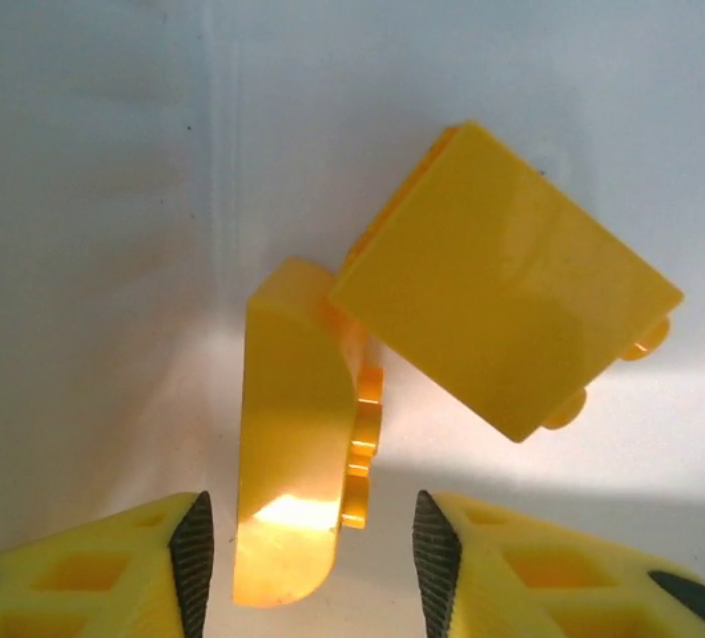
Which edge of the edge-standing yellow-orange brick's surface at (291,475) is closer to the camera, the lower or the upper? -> the upper edge
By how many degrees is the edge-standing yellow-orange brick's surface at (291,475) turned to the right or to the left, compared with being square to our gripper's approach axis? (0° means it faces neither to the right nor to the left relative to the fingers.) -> to the left by 8 deg
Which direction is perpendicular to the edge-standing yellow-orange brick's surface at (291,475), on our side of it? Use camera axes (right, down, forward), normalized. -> x=-0.06, y=0.32, z=-0.94
